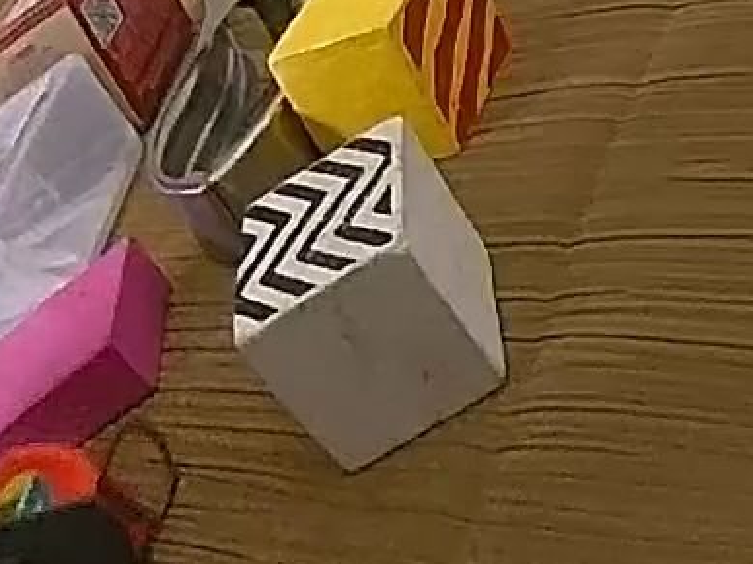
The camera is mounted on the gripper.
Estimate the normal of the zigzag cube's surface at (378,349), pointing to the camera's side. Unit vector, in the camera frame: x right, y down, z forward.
(0.01, 0.65, -0.76)
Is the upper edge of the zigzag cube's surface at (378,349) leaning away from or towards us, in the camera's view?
Towards.
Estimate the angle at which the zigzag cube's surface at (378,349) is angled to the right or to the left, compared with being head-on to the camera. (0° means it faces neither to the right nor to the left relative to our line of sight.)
Right by 2 degrees.
